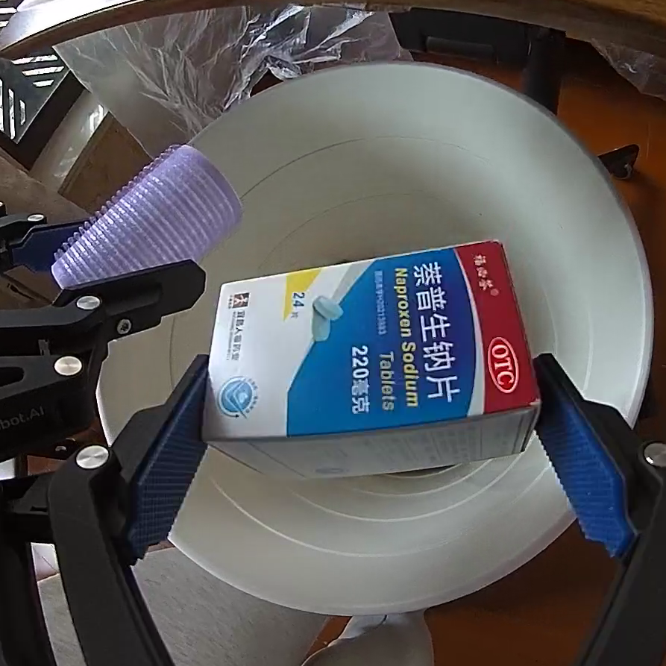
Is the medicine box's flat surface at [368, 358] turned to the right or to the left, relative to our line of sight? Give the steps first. Normal (right, down, forward): [-0.28, -0.45, -0.85]
Result: left
